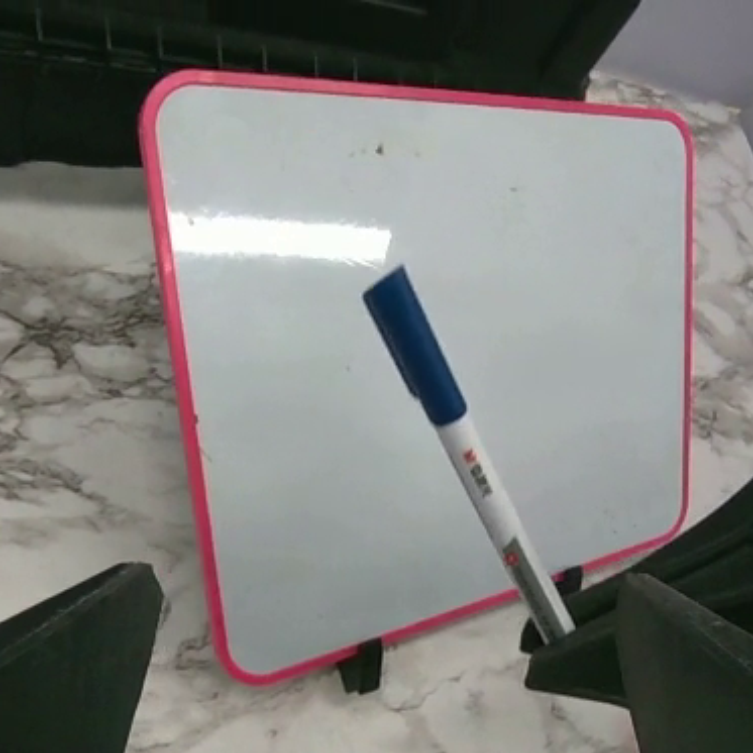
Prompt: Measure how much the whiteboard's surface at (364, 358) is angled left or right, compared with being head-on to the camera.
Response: Right by 31°

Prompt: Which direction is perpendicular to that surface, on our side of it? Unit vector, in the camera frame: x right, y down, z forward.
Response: x=0.53, y=0.05, z=-0.85

